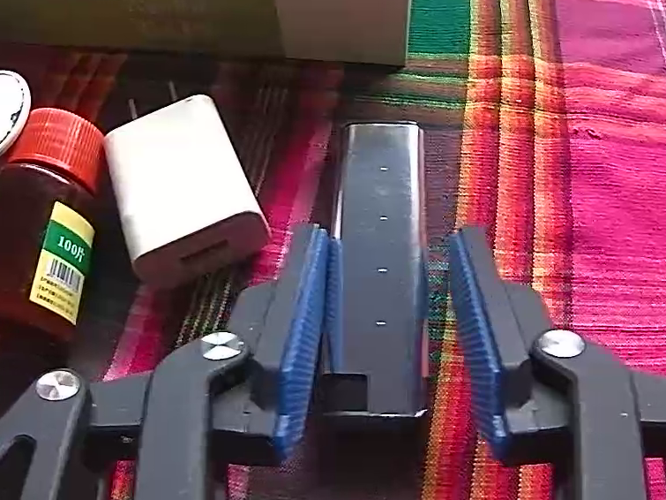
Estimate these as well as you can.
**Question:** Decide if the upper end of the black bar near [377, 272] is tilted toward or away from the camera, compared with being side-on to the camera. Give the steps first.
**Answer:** Ends: upper [379, 122]; lower [374, 421]
Axis, lower to upper (right, down, forward): x=0.06, y=-0.91, z=0.40
Result: Away

